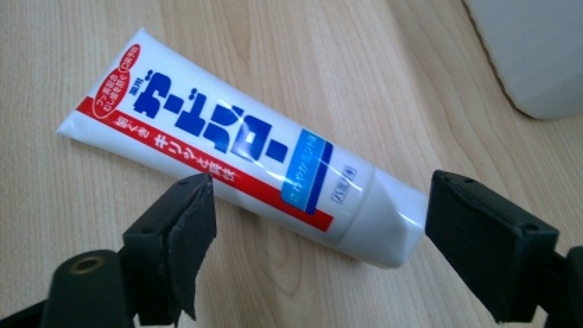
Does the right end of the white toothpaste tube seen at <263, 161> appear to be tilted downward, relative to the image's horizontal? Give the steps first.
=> Ends: right <418, 241>; left <89, 70>
Result: Yes
